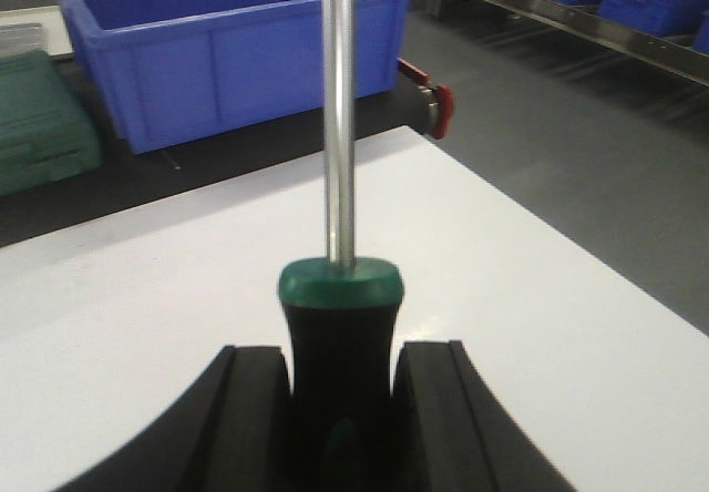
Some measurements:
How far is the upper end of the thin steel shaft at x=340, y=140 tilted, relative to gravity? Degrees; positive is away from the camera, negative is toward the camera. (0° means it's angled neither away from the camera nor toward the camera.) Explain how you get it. Ends: upper x=337, y=0; lower x=342, y=266
Axis, lower to upper (right, down, forward): x=-0.01, y=-0.99, z=-0.15
Up: x=0.04, y=-0.75, z=-0.66
Result: 33
